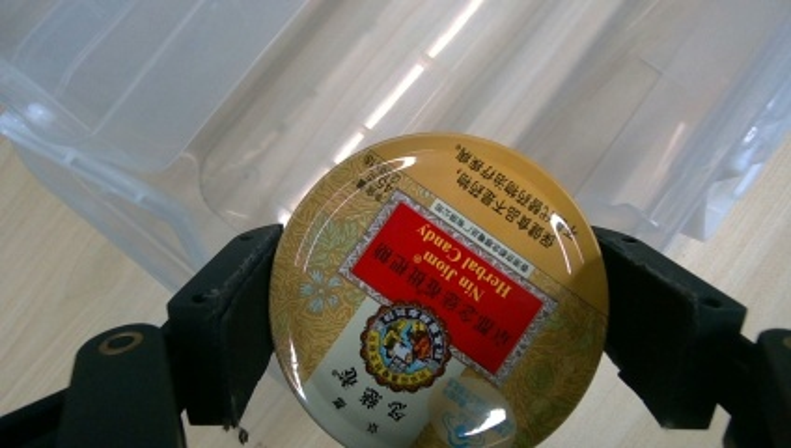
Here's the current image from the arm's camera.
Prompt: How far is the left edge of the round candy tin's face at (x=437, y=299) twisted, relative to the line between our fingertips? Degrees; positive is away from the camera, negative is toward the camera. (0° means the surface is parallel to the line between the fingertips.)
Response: 0

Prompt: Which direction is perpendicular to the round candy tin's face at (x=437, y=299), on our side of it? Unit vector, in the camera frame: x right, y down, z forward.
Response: [0.00, -0.05, -1.00]

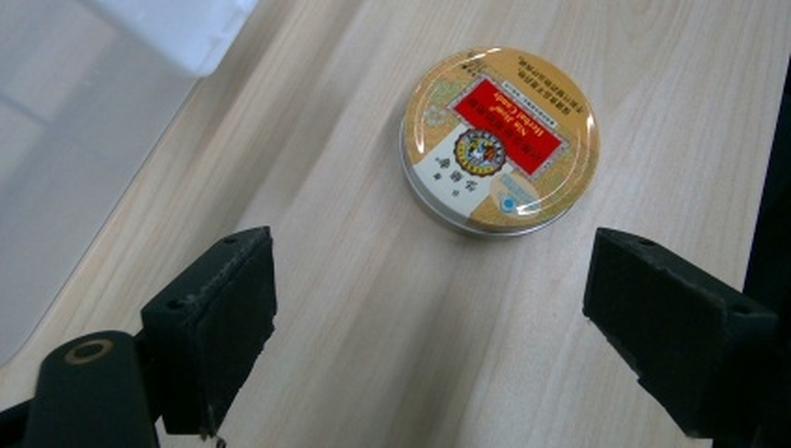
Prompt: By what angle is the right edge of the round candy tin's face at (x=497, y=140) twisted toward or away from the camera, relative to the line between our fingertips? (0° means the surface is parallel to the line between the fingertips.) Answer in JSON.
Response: {"direction": "away", "degrees": 2}

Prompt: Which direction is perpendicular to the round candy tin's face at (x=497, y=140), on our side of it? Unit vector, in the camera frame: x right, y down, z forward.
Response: [0.03, -0.26, -0.97]

